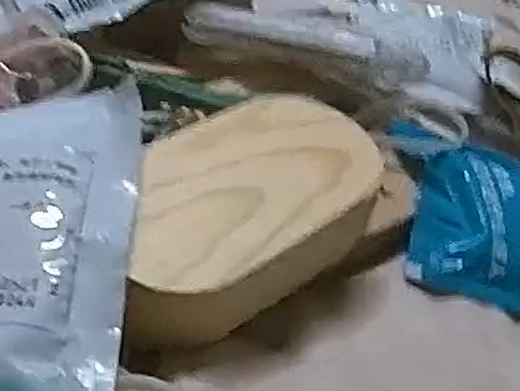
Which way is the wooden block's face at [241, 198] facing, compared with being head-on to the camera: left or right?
Right.
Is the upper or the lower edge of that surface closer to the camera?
The lower edge.
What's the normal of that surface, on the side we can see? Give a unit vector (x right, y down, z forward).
(0.25, -0.71, -0.66)
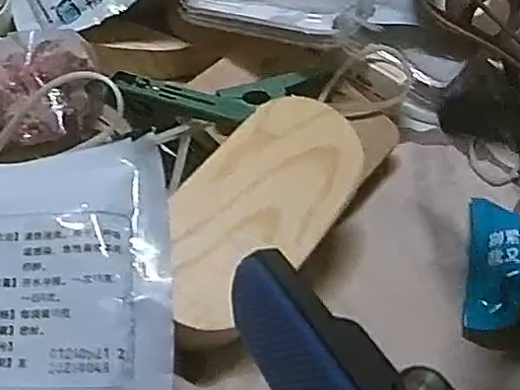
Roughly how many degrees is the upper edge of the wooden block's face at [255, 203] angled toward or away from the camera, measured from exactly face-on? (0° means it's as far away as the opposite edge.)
29° away from the camera.
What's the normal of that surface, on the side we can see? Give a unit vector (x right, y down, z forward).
(0.24, -0.48, -0.84)
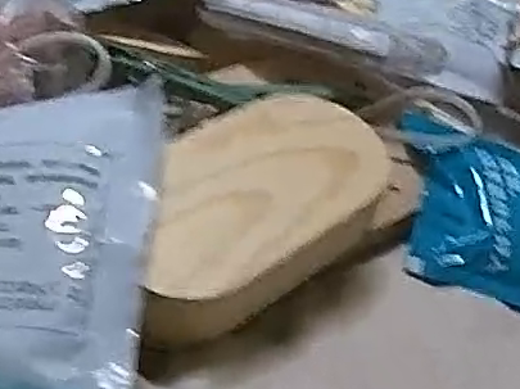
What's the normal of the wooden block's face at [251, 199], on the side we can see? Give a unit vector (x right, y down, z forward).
(0.27, -0.64, -0.72)
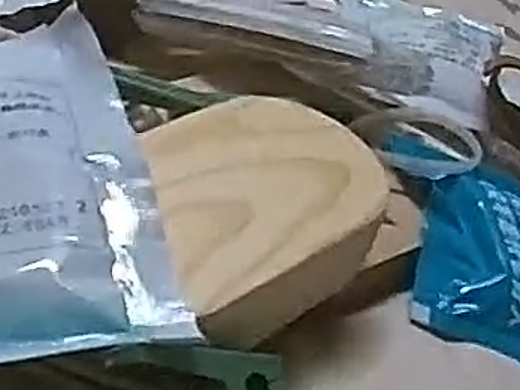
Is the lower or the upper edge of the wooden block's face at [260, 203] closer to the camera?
The lower edge.
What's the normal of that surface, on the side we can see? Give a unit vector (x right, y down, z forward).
(0.30, -0.73, -0.61)
